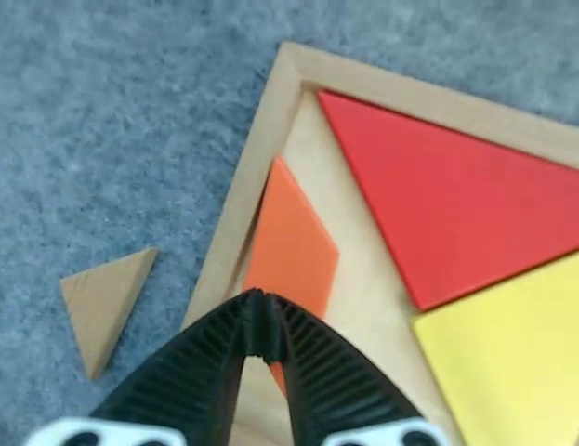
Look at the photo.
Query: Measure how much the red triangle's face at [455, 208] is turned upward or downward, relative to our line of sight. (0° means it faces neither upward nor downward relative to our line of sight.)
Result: Upward by 3 deg
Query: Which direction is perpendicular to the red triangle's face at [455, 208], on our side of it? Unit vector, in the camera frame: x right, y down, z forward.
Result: x=-0.18, y=-0.02, z=-0.98
